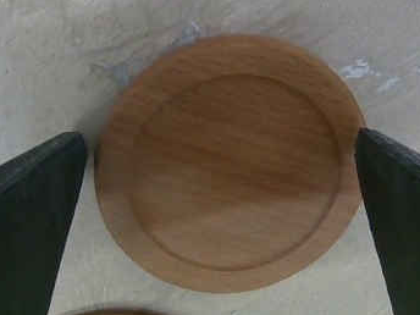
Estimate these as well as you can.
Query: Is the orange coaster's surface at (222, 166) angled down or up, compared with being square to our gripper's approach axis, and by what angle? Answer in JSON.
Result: {"direction": "up", "degrees": 34}
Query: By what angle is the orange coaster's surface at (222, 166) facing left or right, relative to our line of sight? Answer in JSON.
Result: {"direction": "right", "degrees": 8}
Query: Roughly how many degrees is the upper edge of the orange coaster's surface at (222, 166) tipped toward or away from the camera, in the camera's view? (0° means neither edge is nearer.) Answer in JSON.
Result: {"direction": "toward", "degrees": 27}
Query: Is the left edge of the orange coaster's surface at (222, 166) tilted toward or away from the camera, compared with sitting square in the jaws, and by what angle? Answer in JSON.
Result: {"direction": "toward", "degrees": 7}
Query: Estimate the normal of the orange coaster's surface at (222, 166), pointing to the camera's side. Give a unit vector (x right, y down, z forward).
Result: x=0.09, y=0.43, z=-0.90
